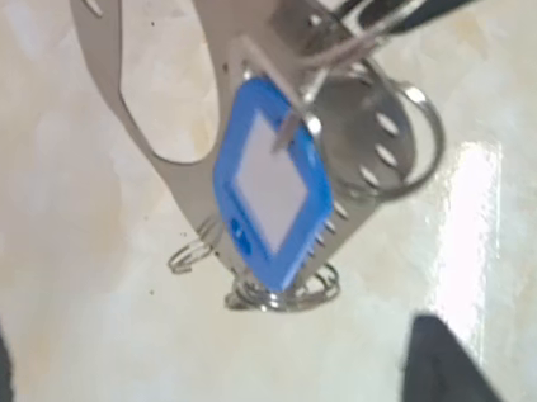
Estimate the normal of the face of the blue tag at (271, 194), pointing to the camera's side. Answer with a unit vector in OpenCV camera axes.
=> [-0.74, 0.27, -0.62]
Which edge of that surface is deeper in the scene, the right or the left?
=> Left.
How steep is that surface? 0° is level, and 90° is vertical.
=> 68°.
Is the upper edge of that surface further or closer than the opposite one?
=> Closer.
